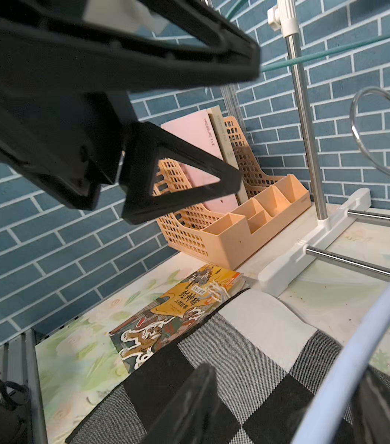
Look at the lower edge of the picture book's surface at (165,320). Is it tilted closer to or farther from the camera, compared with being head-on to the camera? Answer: Closer
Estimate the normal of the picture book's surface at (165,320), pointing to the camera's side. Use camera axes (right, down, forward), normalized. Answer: (-0.42, -0.87, -0.26)
